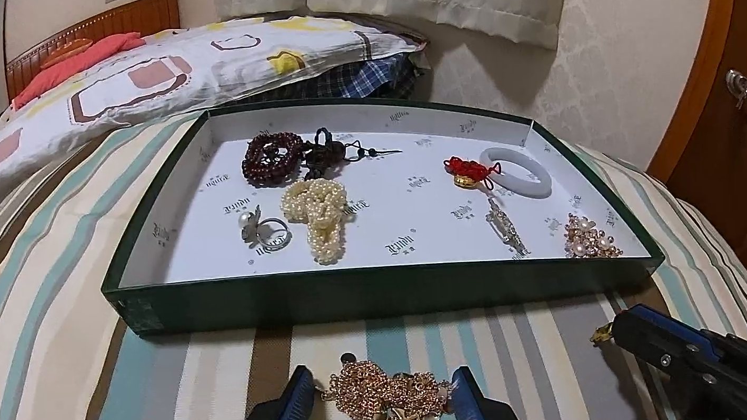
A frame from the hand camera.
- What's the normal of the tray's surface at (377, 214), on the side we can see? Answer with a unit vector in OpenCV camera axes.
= (0.10, -0.79, -0.60)
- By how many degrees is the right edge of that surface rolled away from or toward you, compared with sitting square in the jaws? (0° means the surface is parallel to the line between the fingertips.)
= Away from me by 6 degrees
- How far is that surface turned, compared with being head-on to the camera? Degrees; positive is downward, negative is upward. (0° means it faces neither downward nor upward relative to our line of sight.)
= -52
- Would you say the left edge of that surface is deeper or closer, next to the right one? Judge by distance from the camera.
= Closer
